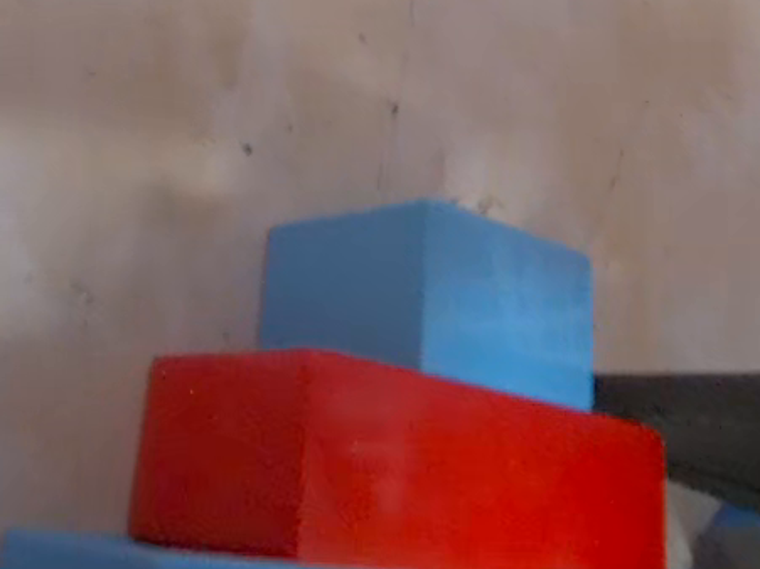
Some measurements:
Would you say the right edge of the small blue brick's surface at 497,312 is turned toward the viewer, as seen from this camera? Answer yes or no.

No

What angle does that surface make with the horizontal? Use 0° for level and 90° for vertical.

3°

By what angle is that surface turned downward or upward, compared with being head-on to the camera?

3° upward

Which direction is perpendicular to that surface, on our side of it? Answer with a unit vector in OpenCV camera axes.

x=0.66, y=-0.04, z=-0.75

